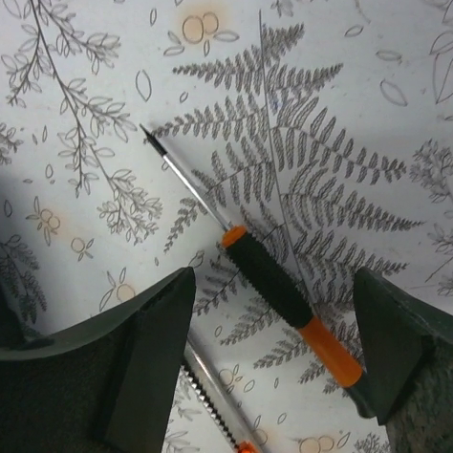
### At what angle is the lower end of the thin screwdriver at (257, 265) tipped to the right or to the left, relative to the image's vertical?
40° to the right

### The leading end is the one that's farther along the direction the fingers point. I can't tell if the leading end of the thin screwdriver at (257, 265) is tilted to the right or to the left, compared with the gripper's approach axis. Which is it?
to the left

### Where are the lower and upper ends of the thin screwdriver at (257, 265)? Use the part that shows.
(379, 411) and (140, 125)

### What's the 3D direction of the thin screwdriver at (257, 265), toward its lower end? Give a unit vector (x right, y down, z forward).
(0.64, 0.77, -0.06)

